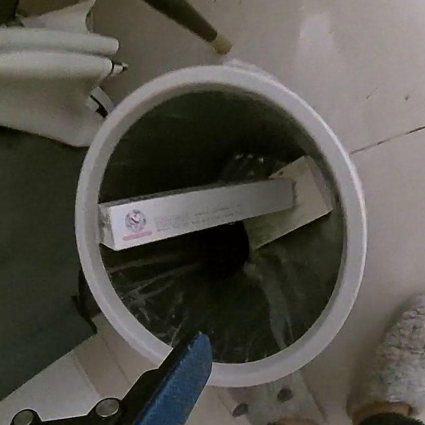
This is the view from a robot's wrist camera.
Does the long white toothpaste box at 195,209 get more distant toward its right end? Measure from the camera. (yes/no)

Yes

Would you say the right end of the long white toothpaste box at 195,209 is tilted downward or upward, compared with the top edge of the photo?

Upward

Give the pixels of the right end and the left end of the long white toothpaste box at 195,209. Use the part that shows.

294,191 and 98,231

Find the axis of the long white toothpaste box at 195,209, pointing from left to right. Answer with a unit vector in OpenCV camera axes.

x=0.85, y=-0.17, z=0.50

